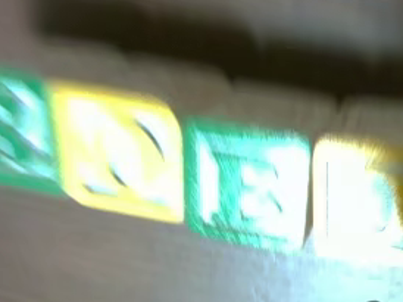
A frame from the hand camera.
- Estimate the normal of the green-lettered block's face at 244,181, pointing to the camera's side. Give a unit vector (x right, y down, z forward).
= x=-0.44, y=0.36, z=-0.82
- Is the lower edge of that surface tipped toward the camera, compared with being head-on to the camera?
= No.
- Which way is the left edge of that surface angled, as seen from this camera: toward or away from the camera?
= Away.
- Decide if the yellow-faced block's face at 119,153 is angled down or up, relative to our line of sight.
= Down.
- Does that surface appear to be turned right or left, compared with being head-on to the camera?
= Left.
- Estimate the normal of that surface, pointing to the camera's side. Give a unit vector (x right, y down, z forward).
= x=-0.43, y=0.36, z=-0.83
